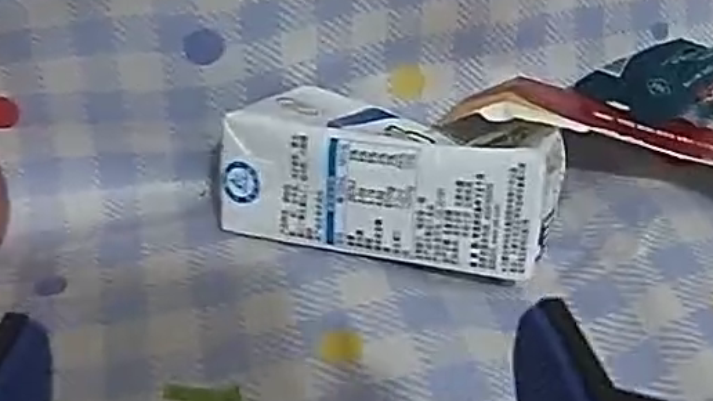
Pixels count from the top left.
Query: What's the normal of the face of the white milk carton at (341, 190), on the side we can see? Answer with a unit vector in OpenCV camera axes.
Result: x=-0.39, y=0.28, z=-0.88
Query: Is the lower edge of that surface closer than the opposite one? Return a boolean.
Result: False
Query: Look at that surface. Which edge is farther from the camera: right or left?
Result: Left
